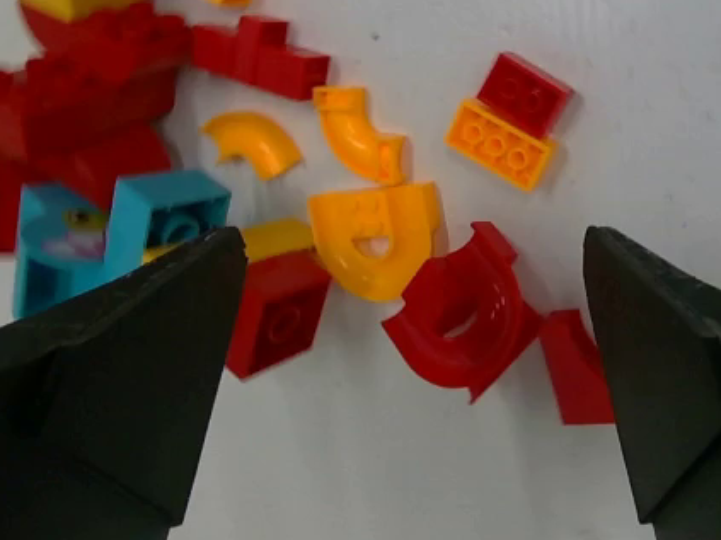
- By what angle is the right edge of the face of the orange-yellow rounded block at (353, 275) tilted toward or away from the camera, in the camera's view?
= toward the camera by 34 deg
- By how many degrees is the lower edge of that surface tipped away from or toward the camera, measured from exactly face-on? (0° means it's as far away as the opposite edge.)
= away from the camera by 22 deg
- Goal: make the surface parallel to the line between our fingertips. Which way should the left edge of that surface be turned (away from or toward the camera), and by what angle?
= turn it toward the camera by 25 deg
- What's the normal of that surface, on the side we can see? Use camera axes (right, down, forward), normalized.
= (-0.52, 0.31, -0.80)
